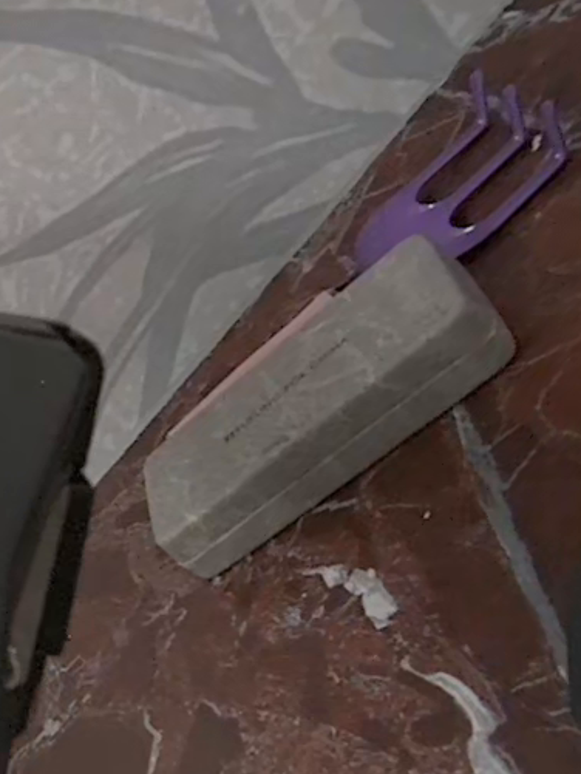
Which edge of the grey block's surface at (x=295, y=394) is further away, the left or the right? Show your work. Normal (right, down, forward): (-0.63, -0.53, -0.57)
Result: Left
